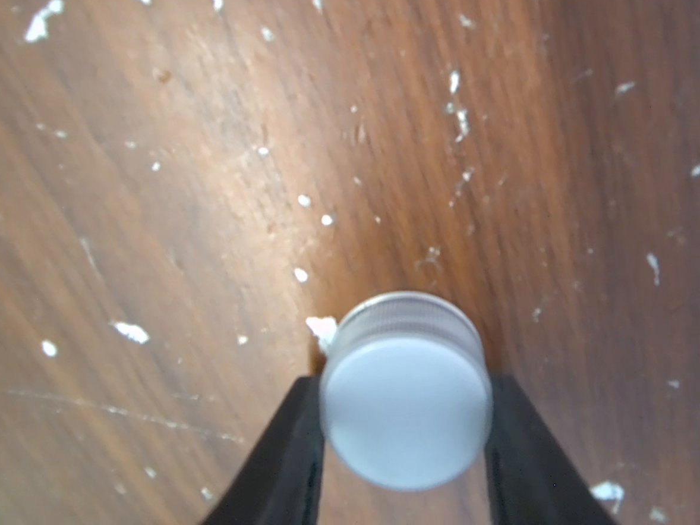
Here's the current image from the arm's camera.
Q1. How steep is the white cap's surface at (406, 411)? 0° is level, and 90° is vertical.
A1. 6°

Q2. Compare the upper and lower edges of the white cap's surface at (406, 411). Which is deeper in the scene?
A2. Lower

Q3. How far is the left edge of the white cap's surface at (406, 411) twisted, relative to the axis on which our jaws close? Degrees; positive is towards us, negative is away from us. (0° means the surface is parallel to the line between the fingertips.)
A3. -3

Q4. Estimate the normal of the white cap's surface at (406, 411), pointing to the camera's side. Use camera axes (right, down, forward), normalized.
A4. (-0.14, 0.38, -0.92)

